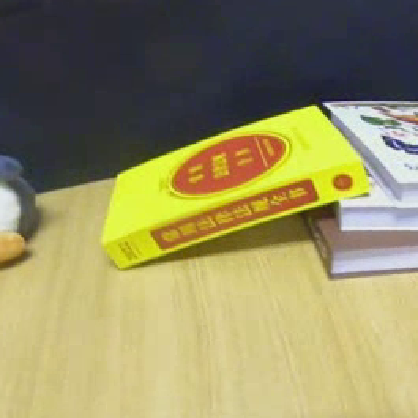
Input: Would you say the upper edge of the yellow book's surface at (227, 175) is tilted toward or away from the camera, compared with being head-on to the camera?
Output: away
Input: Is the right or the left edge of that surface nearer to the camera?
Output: right
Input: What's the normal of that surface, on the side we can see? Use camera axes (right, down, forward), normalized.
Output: x=-0.42, y=-0.78, z=-0.47
